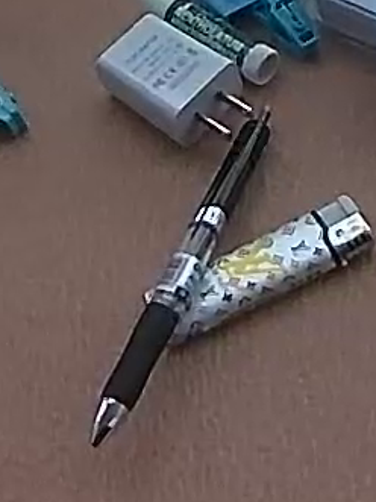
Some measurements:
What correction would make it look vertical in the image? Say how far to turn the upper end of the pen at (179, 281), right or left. Turn it left by 27°.
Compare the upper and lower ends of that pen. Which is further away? The upper end.
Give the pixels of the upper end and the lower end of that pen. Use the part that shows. (263, 112) and (94, 447)
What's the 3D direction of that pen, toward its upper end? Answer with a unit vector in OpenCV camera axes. [0.41, -0.82, 0.40]
